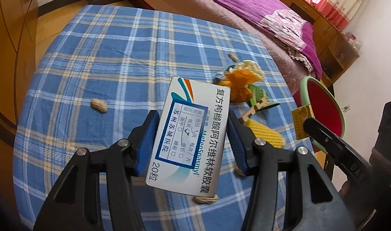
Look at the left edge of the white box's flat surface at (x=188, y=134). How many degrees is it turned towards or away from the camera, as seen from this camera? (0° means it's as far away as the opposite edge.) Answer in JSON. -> {"direction": "towards", "degrees": 3}
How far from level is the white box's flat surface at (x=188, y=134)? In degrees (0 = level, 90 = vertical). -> 16 degrees.
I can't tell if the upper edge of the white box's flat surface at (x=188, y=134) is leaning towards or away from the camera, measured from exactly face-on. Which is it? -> Away.
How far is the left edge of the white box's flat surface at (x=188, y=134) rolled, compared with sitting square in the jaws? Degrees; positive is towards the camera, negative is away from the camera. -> 4
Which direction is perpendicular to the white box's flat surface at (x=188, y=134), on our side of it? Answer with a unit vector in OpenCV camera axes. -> (0.10, -0.29, -0.95)
